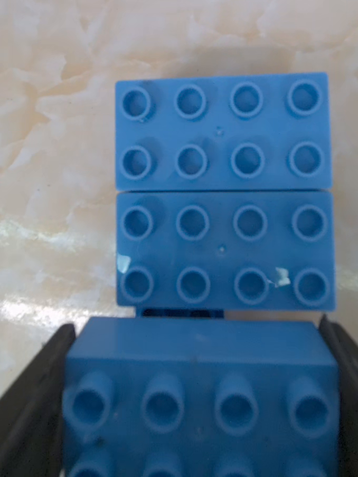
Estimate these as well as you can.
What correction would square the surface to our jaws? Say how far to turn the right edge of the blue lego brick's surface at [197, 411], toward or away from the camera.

turn it 1 deg away from the camera

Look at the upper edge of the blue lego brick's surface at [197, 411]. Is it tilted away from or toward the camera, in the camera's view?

toward

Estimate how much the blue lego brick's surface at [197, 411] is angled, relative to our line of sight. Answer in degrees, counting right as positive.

-2

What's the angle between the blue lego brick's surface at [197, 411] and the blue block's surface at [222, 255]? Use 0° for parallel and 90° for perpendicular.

1 deg

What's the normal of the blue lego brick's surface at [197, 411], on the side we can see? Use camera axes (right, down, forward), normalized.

(-0.08, 0.16, -0.98)

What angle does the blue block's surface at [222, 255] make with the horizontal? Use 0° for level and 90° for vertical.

2 deg

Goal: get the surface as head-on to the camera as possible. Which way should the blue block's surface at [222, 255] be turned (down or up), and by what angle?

turn it 12 deg up

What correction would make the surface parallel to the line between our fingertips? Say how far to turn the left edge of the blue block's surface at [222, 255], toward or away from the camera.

turn it 2 deg toward the camera

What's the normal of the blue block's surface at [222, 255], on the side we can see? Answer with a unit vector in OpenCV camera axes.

(-0.11, 0.17, -0.98)

